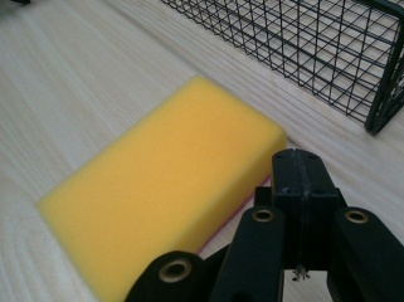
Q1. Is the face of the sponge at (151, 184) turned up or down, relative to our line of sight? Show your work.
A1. Normal (right, down, forward): (-0.29, -0.49, -0.82)
Result: up

